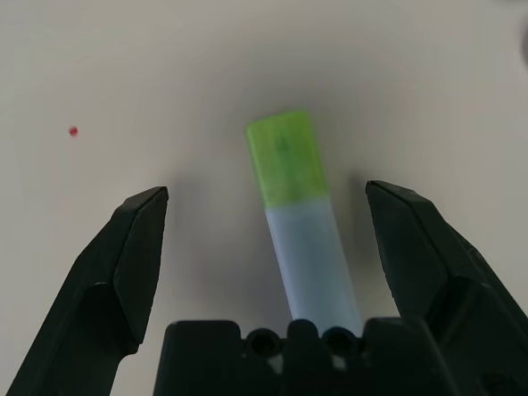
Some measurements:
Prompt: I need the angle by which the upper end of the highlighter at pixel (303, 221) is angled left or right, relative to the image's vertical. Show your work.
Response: Ends: upper (279, 113); lower (329, 338)
Result: 13 degrees left

